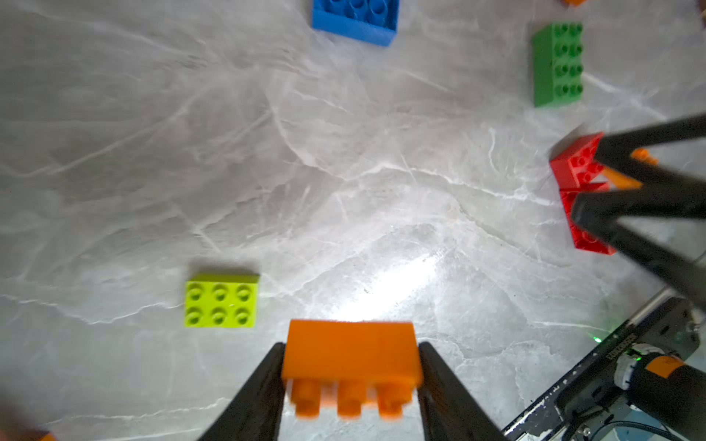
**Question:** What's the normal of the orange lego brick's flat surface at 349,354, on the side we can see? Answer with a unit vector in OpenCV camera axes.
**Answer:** x=0.06, y=-0.75, z=-0.66

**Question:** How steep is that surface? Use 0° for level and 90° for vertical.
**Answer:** 54 degrees.

